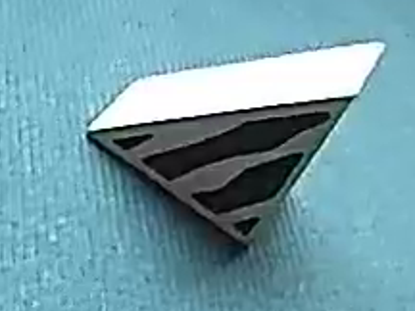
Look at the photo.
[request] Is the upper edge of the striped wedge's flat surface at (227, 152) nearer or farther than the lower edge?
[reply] Nearer
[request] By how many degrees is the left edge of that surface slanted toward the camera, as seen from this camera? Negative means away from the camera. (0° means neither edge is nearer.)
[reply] -20
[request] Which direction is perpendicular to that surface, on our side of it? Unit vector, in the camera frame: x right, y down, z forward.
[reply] (-0.32, 0.40, -0.86)
